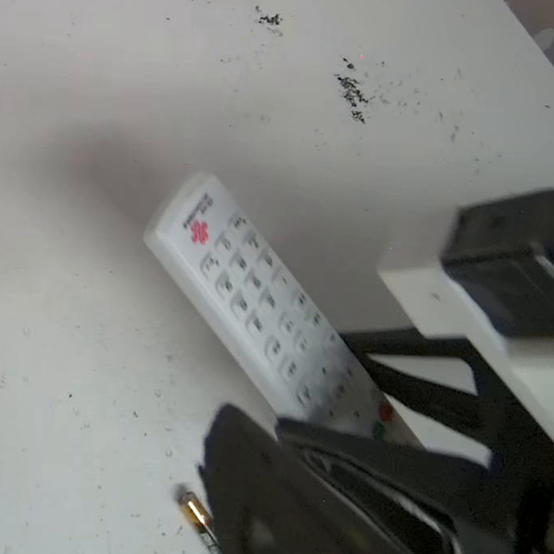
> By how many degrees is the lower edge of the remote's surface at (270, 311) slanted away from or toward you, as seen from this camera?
toward by 6°
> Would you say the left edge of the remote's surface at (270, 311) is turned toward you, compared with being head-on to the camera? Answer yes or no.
yes
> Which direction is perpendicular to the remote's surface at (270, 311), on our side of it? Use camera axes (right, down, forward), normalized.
[0.74, -0.11, -0.66]
